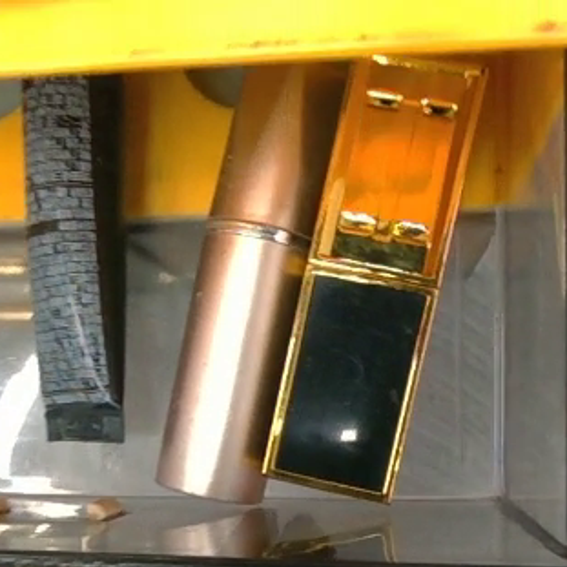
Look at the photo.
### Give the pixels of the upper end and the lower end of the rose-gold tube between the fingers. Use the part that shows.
<293, 54> and <204, 497>

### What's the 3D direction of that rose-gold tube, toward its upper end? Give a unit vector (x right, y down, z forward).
[0.21, -0.98, 0.07]

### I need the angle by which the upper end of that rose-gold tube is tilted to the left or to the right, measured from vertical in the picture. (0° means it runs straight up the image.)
11° right.

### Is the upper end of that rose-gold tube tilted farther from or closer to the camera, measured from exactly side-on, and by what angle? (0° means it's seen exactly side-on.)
3° farther.

